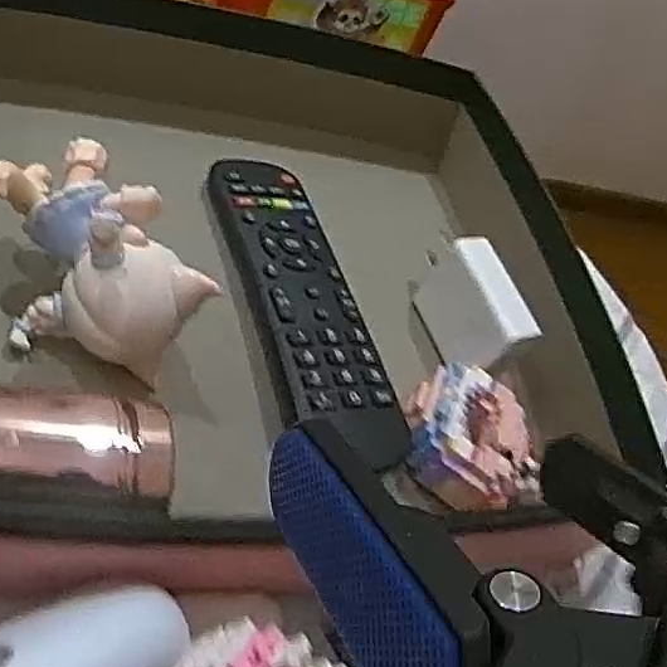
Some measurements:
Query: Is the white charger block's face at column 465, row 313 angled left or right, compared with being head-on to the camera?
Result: Left
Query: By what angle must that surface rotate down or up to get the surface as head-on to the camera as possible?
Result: Turn it up by 3 deg
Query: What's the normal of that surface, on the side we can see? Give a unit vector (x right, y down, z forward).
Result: (-0.80, 0.04, -0.61)
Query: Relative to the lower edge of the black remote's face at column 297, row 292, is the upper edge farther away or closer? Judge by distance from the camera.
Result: Farther away
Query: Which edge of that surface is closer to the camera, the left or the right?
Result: Left
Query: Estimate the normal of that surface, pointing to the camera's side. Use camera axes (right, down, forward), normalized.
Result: (0.41, -0.62, -0.67)
